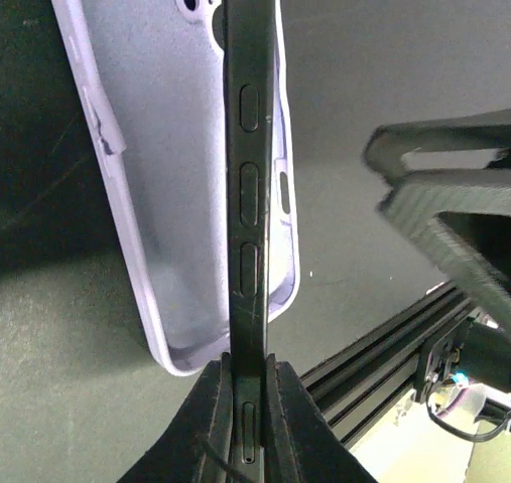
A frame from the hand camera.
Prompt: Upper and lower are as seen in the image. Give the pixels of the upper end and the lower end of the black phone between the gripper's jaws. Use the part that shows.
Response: (248, 0) and (248, 480)

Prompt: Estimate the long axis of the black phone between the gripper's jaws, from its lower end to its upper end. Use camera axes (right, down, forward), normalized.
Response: [0.01, -0.94, -0.35]

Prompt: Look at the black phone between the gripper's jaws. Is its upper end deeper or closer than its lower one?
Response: Closer.

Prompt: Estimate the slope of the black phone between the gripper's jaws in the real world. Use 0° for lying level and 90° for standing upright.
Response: 2 degrees.

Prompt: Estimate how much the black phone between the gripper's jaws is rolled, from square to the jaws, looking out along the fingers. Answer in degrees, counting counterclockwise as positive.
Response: 0

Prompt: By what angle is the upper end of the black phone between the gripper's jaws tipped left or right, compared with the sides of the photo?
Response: 0 degrees.

